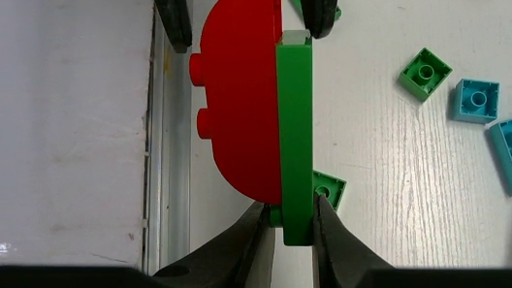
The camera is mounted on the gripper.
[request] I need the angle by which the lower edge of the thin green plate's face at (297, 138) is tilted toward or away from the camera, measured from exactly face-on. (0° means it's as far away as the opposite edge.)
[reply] away by 22 degrees
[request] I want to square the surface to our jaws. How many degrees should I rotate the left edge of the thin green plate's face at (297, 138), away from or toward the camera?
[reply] 0 degrees
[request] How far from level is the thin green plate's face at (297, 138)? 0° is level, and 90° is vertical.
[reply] 34 degrees
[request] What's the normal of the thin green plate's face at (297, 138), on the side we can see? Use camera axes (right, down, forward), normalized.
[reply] (-0.14, 0.39, -0.91)
